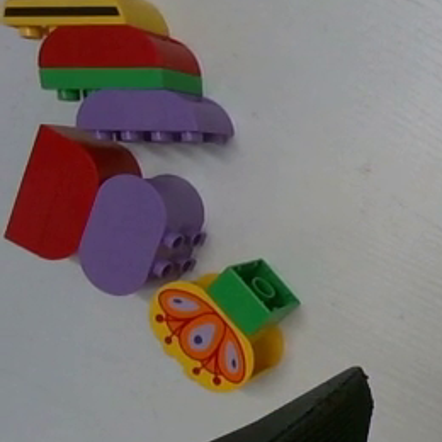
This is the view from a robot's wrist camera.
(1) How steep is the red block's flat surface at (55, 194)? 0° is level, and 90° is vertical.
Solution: 1 degree
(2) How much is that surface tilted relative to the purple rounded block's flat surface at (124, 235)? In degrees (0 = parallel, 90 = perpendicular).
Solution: 1 degree
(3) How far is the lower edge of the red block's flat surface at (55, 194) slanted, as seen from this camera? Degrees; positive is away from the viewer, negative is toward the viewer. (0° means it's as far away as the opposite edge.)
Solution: 5
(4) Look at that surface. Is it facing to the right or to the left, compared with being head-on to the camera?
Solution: To the left
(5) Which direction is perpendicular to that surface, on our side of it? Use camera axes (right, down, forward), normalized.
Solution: [-0.52, 0.08, -0.85]
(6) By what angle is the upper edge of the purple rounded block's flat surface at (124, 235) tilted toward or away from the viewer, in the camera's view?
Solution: Toward the viewer by 7 degrees
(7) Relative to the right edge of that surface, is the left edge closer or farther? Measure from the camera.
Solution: Farther
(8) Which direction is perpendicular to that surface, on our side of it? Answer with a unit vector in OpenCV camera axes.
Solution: [-0.51, 0.08, -0.85]
